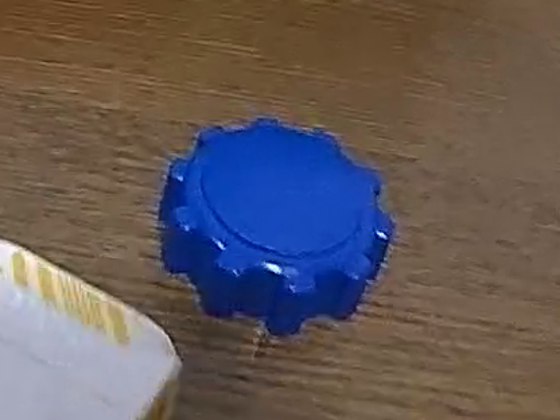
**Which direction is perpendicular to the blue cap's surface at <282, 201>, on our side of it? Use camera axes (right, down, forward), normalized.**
x=0.22, y=-0.65, z=-0.73

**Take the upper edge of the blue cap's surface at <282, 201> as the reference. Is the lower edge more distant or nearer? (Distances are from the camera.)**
nearer

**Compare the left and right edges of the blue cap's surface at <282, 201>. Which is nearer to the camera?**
left

